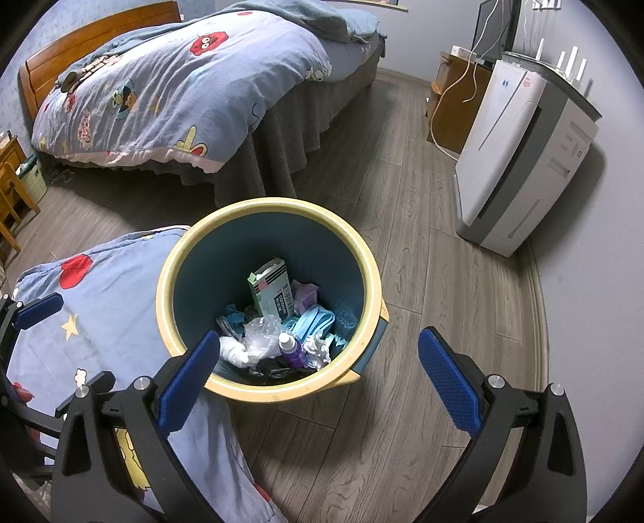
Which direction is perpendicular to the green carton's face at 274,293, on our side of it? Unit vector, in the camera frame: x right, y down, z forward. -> [0.79, 0.26, -0.56]
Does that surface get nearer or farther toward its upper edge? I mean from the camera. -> nearer
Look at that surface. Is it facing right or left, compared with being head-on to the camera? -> right
